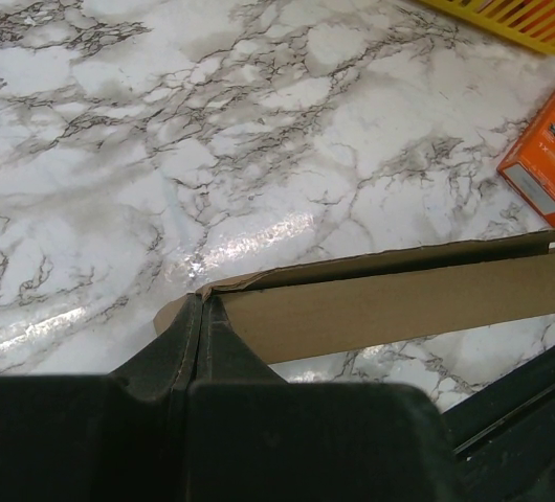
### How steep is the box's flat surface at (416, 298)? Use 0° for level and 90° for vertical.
12°

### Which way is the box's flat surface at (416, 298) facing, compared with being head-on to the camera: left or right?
right

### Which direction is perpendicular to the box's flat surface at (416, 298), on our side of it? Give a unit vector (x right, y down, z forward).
(0.40, -0.02, -0.91)

